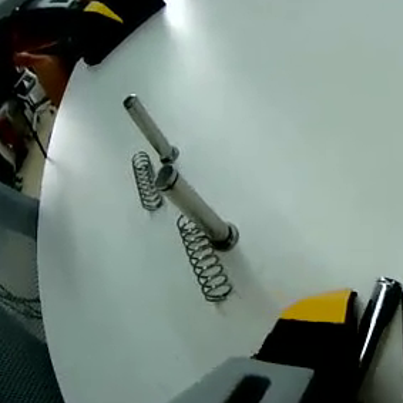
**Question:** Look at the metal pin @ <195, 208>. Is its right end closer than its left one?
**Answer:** no

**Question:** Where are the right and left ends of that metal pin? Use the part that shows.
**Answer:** <234, 244> and <158, 170>

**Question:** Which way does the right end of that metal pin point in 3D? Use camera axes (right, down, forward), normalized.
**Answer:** x=0.50, y=0.49, z=0.71

